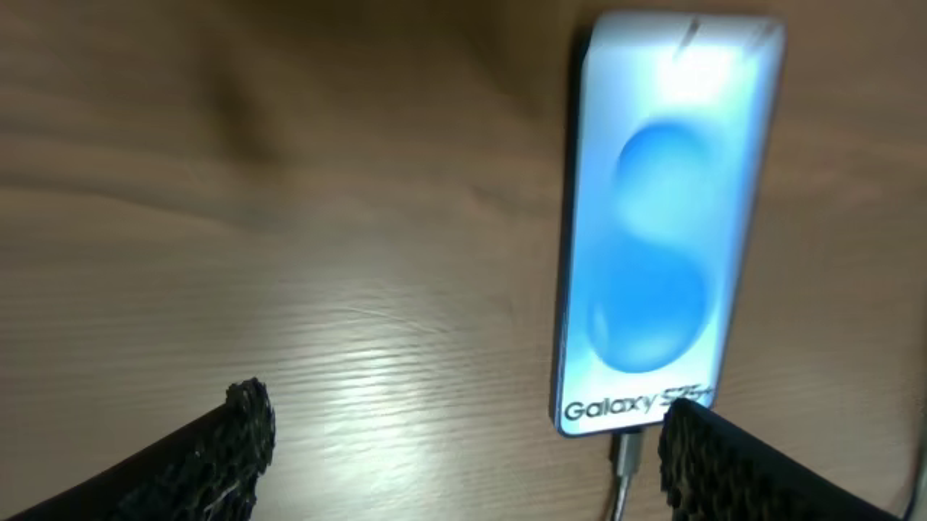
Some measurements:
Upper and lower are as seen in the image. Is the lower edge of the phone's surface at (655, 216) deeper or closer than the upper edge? Deeper.
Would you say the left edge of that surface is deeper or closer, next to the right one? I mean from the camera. Closer.
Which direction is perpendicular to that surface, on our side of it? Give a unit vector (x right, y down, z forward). (0.22, 0.31, -0.93)
